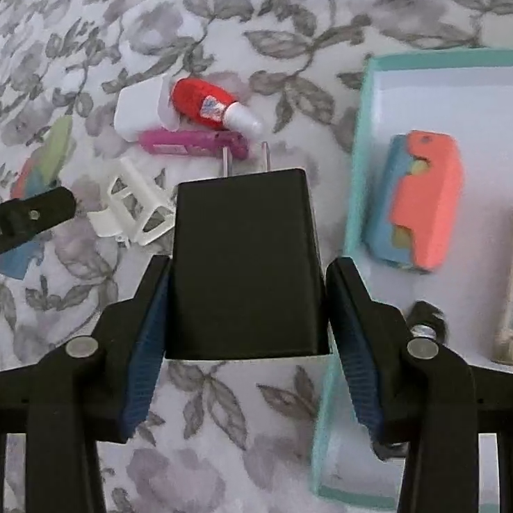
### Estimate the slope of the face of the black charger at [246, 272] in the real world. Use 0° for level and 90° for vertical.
13°

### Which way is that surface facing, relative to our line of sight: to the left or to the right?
left

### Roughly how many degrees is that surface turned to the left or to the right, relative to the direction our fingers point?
left by 14°

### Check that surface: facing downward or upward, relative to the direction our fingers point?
up

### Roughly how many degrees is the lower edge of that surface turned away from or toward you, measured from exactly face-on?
toward by 12°

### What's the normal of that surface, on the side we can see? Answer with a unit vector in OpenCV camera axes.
x=-0.15, y=-0.25, z=-0.96

